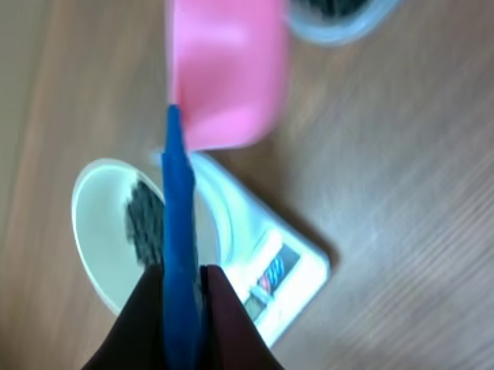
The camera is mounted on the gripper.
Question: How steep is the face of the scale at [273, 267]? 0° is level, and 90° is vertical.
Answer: 5°

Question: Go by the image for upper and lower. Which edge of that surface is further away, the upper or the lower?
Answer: lower

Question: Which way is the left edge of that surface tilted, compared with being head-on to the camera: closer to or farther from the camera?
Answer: farther

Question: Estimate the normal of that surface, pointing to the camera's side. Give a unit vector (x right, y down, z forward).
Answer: [-0.47, 0.35, -0.81]

